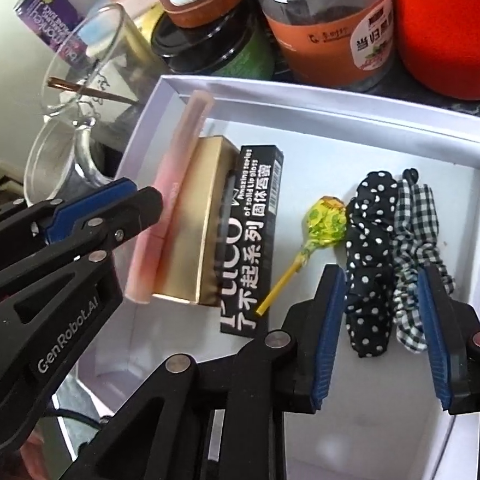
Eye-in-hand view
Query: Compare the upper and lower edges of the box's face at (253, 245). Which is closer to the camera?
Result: the lower edge
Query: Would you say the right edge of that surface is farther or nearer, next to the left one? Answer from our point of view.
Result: nearer
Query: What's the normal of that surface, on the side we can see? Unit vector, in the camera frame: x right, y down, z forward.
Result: [-0.46, -0.16, -0.87]
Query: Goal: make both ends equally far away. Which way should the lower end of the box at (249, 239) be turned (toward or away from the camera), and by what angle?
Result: turn it away from the camera by 7°
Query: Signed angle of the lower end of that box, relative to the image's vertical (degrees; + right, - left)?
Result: -8
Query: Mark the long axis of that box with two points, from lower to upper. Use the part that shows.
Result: (239, 336) and (266, 144)
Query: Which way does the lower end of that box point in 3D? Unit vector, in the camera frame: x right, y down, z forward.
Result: [-0.16, 0.98, -0.11]
